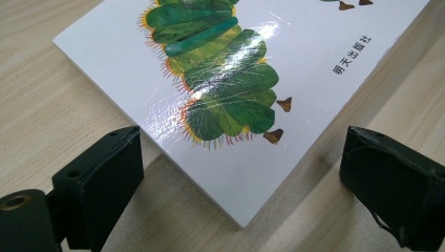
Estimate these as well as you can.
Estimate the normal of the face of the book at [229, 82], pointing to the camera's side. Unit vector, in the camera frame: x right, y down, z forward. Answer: x=-0.03, y=-0.36, z=-0.93
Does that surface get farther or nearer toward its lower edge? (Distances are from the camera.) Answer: nearer
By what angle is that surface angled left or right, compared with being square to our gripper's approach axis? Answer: 2 deg left
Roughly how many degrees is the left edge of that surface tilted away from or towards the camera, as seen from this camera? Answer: 0 deg
